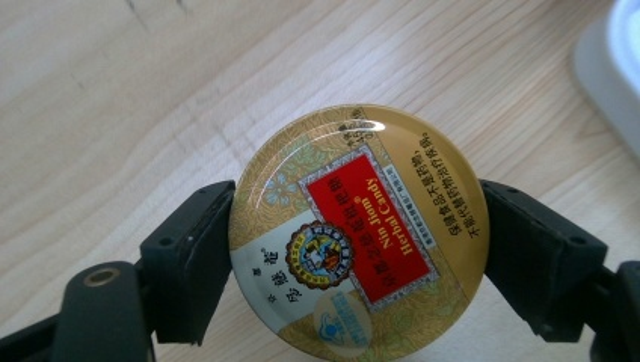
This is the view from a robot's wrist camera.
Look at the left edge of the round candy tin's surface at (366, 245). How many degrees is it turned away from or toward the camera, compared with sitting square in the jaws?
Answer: 2° away from the camera
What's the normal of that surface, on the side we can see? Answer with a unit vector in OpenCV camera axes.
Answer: x=-0.03, y=0.03, z=-1.00
